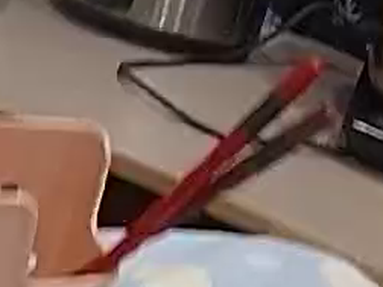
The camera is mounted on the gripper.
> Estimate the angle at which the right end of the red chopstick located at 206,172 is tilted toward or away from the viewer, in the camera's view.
Toward the viewer by 14 deg.
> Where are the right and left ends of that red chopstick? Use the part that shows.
320,62 and 90,283
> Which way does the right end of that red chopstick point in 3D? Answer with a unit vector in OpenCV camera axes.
x=0.69, y=-0.68, z=-0.23
